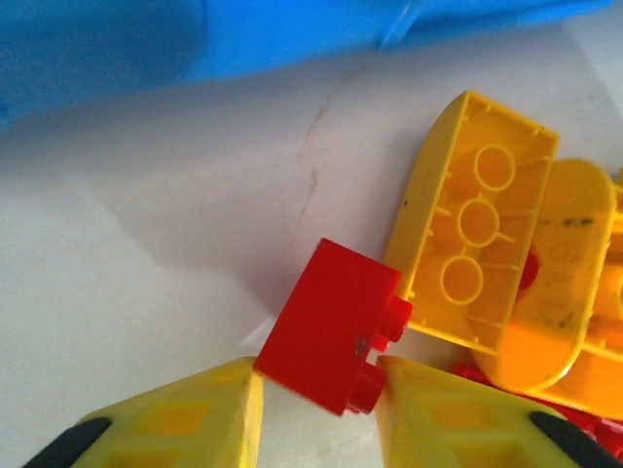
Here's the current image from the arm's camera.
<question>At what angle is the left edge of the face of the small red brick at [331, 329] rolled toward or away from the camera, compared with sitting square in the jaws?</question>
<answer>2 degrees away from the camera</answer>
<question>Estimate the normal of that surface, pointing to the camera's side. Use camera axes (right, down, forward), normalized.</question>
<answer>[-0.06, -0.21, -0.98]</answer>
